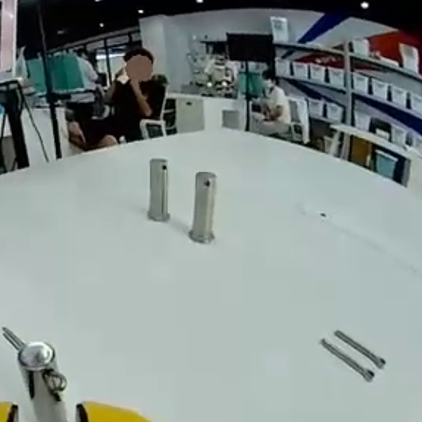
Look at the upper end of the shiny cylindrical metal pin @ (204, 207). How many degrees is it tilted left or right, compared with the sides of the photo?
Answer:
4 deg right
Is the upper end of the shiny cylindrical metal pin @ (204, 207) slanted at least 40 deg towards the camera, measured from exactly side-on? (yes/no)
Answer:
no
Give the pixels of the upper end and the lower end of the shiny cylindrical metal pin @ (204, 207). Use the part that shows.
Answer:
(206, 172) and (200, 242)
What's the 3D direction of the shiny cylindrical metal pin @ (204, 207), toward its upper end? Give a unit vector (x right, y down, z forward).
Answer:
x=0.11, y=-0.93, z=-0.34
